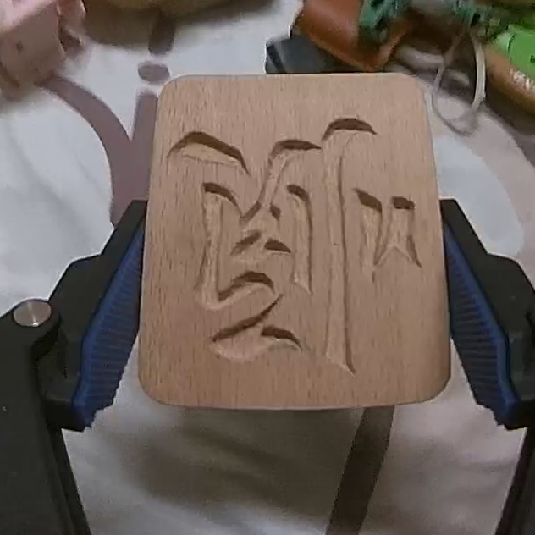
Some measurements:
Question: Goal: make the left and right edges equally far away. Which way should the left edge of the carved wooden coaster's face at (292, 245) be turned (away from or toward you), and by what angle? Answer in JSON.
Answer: {"turn": "none", "degrees": 0}

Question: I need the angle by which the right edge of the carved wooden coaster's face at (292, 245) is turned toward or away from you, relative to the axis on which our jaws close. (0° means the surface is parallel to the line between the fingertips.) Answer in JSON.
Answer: {"direction": "toward", "degrees": 1}

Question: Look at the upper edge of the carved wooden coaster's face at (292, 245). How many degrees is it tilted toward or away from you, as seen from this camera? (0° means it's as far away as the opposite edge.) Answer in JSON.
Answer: {"direction": "away", "degrees": 10}

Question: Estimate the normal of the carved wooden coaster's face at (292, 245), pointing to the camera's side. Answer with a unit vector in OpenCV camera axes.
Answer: (-0.04, -0.13, -0.99)

